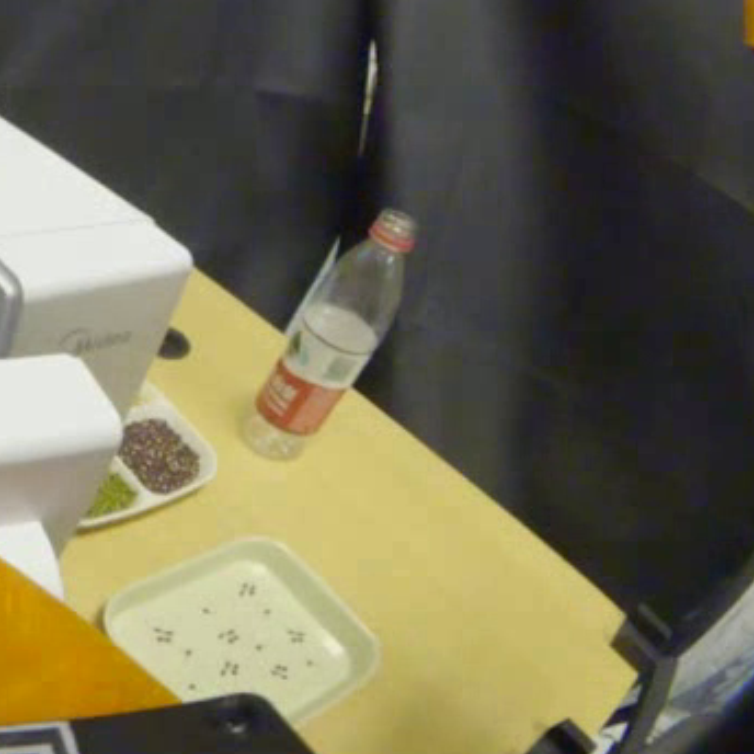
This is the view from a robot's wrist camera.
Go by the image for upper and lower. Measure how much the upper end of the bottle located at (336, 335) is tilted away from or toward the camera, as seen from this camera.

22° toward the camera

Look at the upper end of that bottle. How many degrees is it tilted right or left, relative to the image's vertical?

29° right

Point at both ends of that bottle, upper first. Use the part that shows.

(398, 210) and (261, 454)

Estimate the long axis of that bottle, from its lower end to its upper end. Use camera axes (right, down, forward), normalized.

(0.46, -0.80, -0.38)

